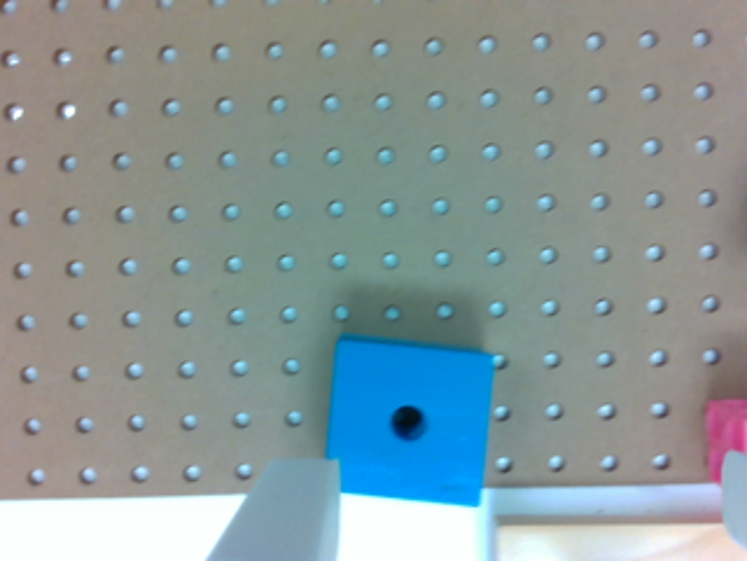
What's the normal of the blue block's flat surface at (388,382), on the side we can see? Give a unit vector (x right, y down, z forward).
(-0.02, 0.04, -1.00)
